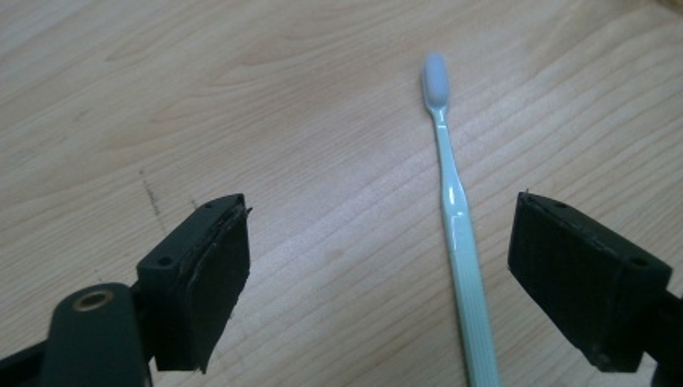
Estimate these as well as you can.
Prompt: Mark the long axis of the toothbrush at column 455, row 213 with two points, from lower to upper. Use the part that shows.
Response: column 484, row 386 and column 428, row 54

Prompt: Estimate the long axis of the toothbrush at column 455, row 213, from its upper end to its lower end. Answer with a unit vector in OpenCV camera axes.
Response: [0.10, 0.97, -0.22]

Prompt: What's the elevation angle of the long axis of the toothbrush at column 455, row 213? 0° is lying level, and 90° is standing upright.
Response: 1 degree

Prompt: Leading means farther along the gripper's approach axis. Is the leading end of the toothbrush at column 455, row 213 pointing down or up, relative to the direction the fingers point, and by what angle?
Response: 60 degrees up

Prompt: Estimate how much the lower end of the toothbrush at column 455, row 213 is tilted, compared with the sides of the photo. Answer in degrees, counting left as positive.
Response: -10

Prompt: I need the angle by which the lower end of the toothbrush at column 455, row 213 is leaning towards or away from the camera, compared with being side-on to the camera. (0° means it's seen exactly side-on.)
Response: 9 degrees towards

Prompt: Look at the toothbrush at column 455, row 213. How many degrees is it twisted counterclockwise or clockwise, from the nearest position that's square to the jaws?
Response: 6 degrees counterclockwise

